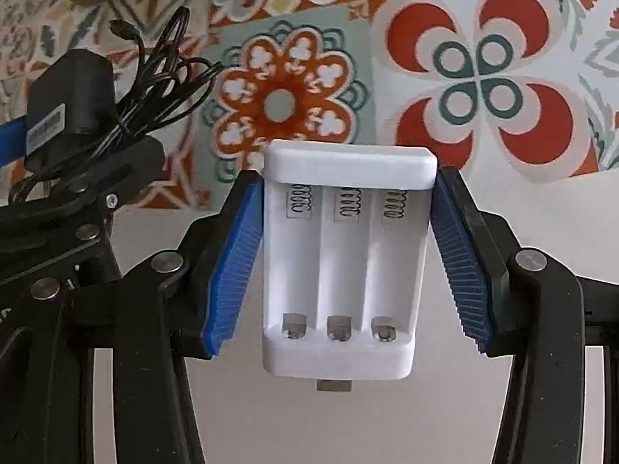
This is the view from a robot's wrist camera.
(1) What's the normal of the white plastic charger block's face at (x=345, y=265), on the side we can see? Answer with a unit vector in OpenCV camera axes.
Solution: (-0.17, 0.29, -0.94)
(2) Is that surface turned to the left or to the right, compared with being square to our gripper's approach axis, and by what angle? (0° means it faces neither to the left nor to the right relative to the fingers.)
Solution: 5° left
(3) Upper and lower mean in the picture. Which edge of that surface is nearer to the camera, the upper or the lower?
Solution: Upper
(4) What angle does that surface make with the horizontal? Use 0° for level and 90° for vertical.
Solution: 21°
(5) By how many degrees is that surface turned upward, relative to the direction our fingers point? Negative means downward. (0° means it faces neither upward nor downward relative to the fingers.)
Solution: 19
